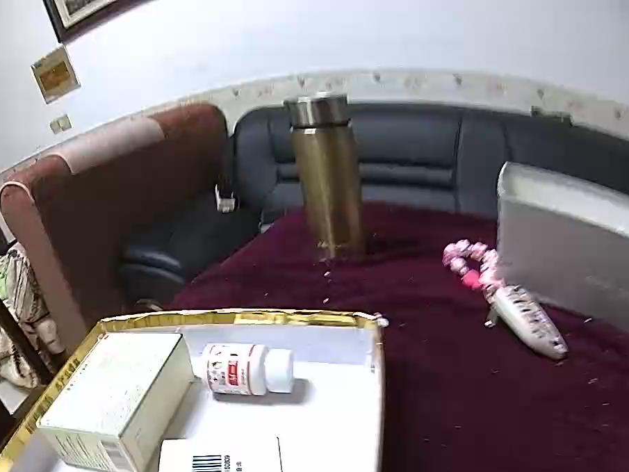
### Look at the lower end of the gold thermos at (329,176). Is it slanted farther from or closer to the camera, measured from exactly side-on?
farther

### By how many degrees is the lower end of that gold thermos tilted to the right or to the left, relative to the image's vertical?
right by 7°

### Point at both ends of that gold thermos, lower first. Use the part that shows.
(337,259) and (317,95)

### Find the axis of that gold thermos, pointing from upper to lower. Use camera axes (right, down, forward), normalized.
(0.08, 0.93, 0.35)

